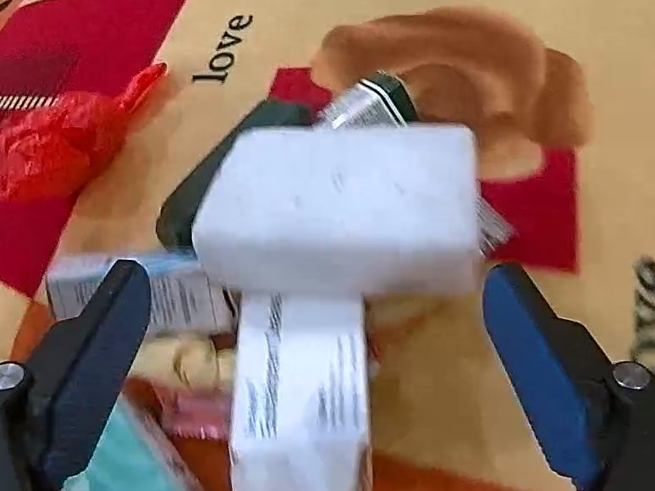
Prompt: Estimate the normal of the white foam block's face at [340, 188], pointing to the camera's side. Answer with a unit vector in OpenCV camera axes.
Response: (-0.19, -0.55, -0.82)

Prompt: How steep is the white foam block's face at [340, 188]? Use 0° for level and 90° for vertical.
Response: 12°

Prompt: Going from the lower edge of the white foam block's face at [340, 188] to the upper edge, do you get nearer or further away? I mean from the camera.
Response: Further away

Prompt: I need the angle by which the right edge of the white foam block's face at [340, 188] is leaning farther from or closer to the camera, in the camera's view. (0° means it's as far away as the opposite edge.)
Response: 13° closer

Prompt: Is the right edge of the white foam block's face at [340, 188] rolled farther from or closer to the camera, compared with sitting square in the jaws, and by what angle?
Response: 13° closer

